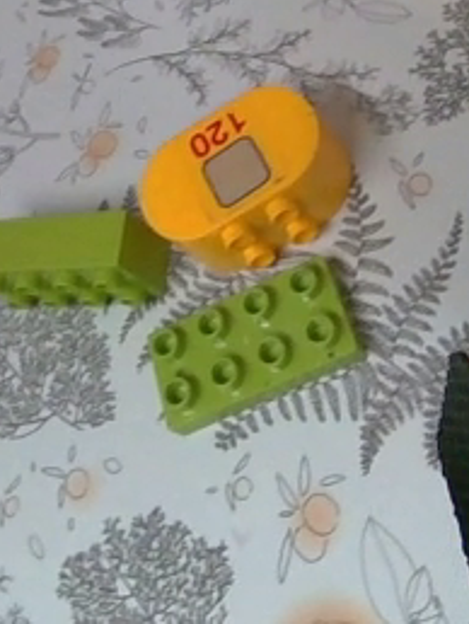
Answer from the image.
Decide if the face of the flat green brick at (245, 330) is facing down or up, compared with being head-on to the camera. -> up
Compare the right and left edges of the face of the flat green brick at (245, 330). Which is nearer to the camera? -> the right edge
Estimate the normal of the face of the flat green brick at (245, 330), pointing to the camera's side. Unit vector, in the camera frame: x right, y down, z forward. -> [-0.40, -0.26, -0.88]
